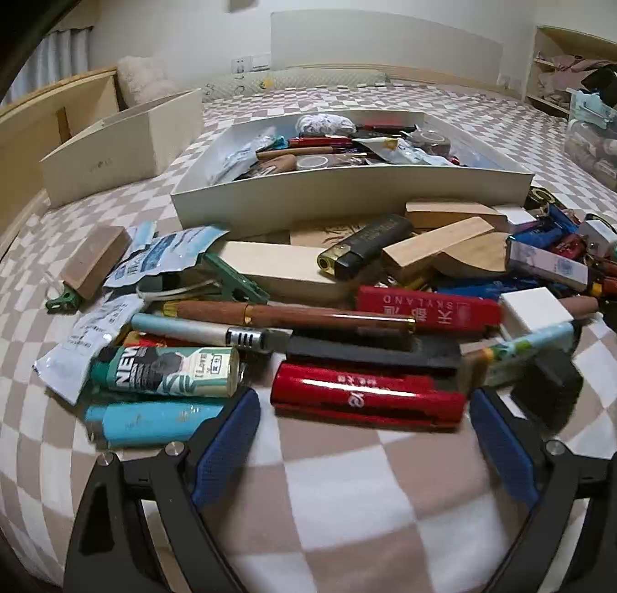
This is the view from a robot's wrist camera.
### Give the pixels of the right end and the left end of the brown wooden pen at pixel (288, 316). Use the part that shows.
(415, 324) and (163, 308)

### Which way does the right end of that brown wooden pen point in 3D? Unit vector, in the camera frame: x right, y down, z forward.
x=0.96, y=0.04, z=-0.27

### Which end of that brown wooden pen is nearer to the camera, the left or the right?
The right end

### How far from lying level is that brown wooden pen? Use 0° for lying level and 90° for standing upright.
3 degrees

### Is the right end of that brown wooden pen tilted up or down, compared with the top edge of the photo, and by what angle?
Down by 4 degrees

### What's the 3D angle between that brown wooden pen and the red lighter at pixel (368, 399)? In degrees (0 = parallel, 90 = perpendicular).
5 degrees

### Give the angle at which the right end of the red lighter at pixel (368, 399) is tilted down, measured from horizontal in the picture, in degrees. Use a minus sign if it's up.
7

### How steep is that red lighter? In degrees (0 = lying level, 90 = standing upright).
2 degrees

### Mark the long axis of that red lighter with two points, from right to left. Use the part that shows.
(464, 408) and (271, 384)

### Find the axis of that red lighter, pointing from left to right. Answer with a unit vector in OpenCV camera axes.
x=0.97, y=0.12, z=-0.22

